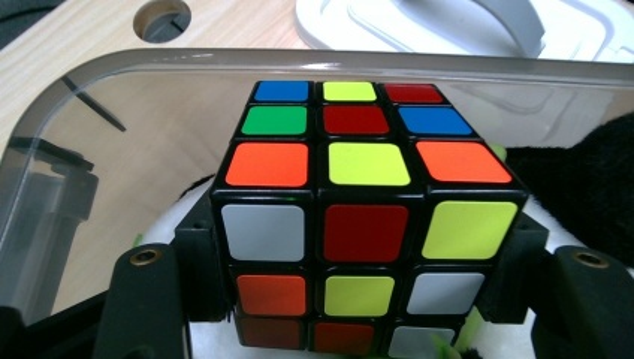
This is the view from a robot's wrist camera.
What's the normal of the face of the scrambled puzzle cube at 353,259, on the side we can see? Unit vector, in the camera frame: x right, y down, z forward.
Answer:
x=-0.01, y=0.52, z=-0.85
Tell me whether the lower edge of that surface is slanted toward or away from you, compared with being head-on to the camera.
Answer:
away
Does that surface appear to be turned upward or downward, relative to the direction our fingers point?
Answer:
down
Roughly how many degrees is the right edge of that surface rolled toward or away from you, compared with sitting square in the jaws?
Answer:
toward by 1°
